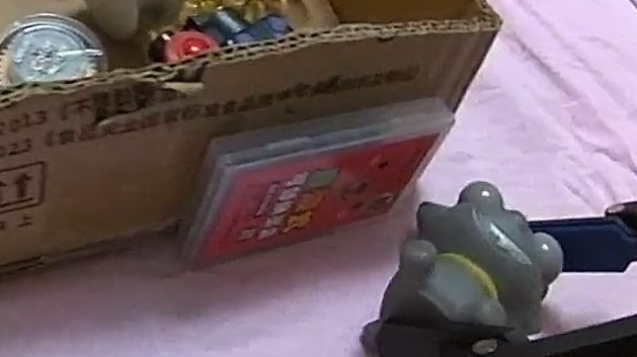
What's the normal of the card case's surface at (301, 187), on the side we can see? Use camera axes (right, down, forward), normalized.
[0.47, 0.76, -0.45]
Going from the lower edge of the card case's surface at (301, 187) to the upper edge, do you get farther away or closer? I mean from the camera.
Closer
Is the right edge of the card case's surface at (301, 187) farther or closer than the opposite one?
Farther
